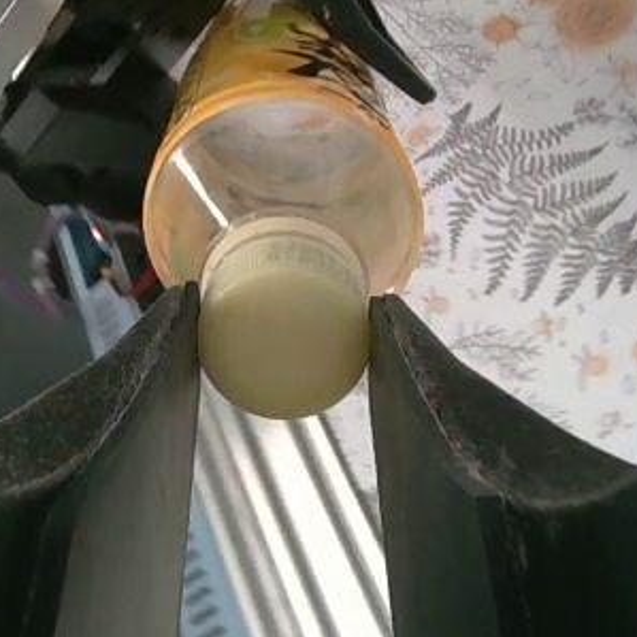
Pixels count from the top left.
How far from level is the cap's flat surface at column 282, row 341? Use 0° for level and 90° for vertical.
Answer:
52°
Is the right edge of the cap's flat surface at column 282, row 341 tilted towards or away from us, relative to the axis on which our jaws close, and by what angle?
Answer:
2° away from us
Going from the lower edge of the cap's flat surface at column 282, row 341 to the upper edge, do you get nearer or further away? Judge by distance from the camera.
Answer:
Nearer
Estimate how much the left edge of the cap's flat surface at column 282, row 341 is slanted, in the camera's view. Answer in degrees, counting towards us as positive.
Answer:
1
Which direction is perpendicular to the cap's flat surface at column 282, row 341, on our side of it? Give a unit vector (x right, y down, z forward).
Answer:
x=0.06, y=0.42, z=-0.91
